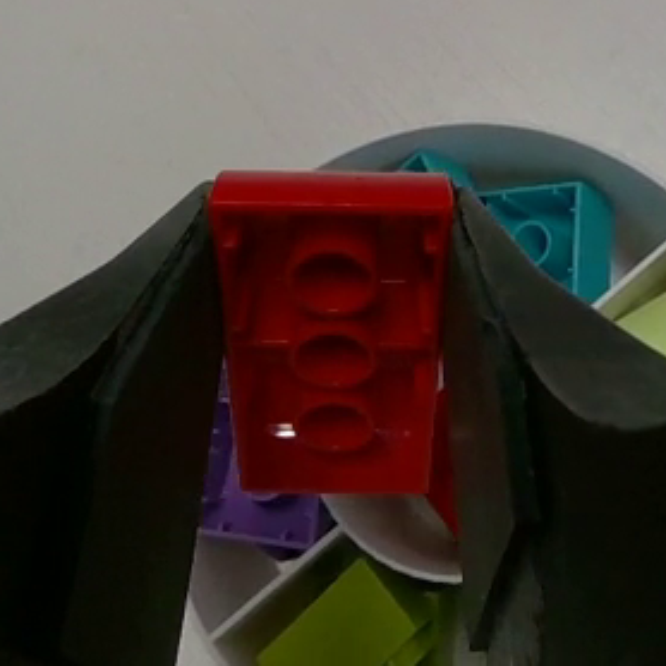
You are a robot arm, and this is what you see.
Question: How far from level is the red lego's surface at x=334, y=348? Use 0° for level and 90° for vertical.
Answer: 48°

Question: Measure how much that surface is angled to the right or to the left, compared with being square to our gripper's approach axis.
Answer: 0°

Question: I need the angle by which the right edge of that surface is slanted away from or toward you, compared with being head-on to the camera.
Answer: toward by 3°

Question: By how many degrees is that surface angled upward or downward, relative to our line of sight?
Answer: down by 38°

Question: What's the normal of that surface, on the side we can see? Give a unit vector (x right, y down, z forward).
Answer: x=-0.05, y=0.60, z=-0.80

